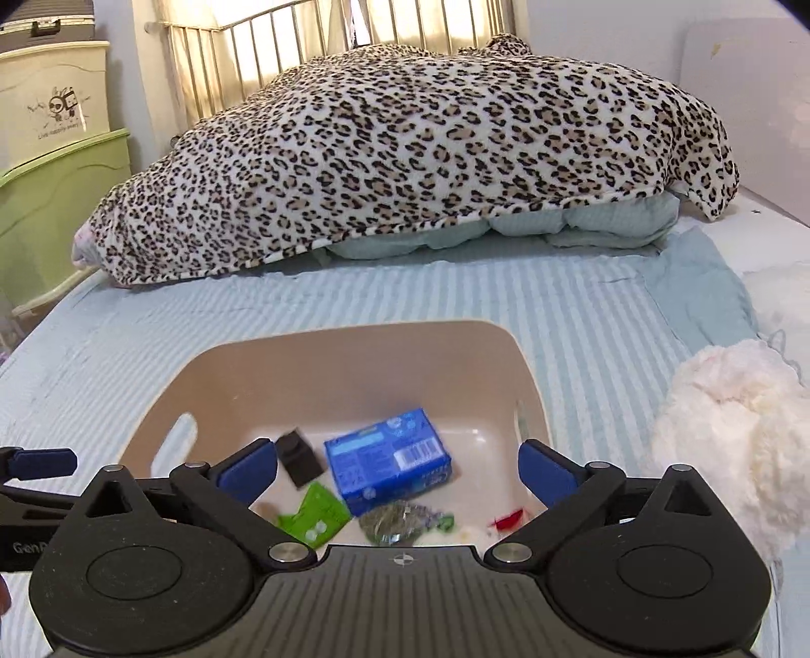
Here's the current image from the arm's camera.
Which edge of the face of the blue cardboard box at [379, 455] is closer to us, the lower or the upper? the lower edge
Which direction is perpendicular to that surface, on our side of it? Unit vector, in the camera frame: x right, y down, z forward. (-0.13, -0.81, -0.57)
